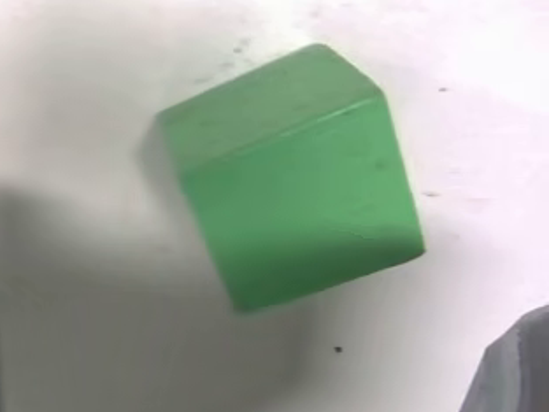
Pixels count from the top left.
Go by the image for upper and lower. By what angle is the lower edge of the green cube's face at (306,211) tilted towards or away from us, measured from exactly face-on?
Away by 26 degrees
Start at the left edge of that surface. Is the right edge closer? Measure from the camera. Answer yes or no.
No
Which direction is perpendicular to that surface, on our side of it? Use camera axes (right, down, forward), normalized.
x=0.22, y=0.42, z=-0.88
